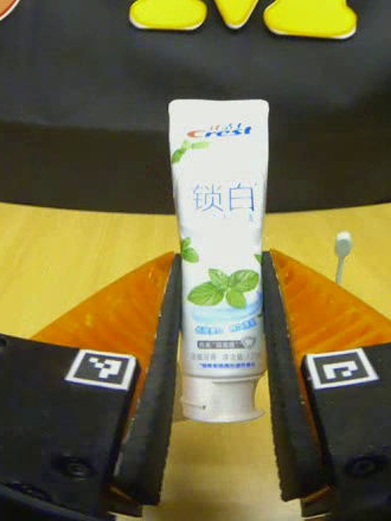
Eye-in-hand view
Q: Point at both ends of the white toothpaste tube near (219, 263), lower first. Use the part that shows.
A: (223, 422) and (217, 99)
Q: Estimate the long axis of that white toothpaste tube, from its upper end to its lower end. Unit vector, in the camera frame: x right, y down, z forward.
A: x=0.00, y=1.00, z=0.08
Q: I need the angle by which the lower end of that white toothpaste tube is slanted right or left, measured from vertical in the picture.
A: 1° right
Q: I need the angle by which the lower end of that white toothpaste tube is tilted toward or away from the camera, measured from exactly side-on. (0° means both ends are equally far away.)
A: 7° away
